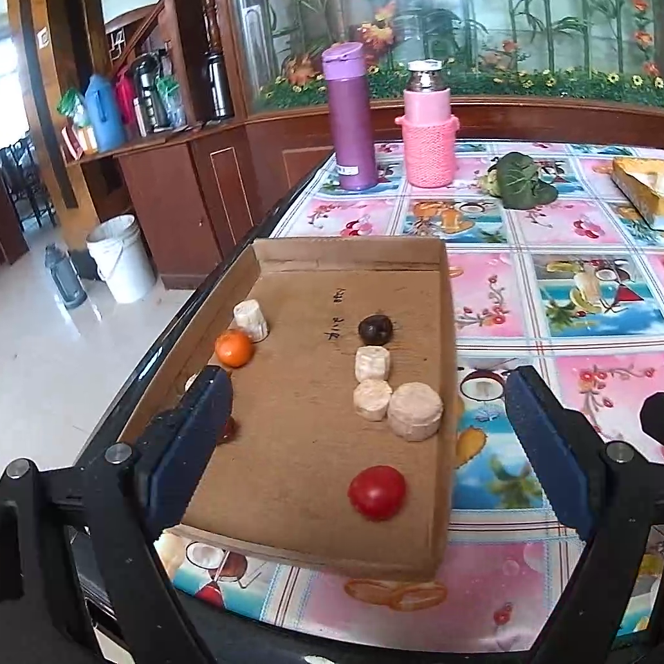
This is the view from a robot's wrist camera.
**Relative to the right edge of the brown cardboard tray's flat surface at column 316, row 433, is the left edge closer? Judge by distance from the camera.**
no

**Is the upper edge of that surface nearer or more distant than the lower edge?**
more distant

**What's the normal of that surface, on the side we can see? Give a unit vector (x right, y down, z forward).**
x=-0.16, y=-0.73, z=-0.66

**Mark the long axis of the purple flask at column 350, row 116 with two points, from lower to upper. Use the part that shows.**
column 359, row 190 and column 342, row 43

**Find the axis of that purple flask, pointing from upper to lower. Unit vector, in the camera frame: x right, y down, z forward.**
x=0.15, y=0.74, z=0.65

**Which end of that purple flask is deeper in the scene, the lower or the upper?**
the lower end

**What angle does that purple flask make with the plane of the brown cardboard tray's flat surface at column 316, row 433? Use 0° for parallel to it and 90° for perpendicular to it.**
89 degrees

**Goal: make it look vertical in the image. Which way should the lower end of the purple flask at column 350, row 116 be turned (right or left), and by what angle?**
turn it left by 7 degrees

